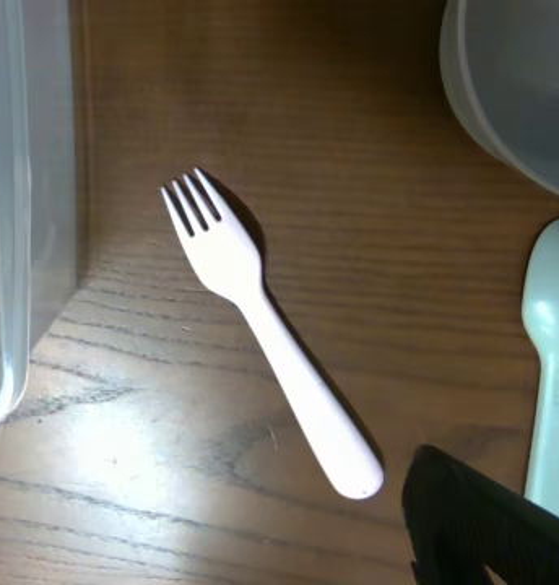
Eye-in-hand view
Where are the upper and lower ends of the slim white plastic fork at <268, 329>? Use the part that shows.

<176, 179> and <370, 496>

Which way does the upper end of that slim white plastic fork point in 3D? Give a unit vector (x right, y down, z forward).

x=-0.49, y=-0.83, z=-0.27

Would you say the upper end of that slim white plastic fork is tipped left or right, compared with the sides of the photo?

Left

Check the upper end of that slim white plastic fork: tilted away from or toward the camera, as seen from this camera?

Toward

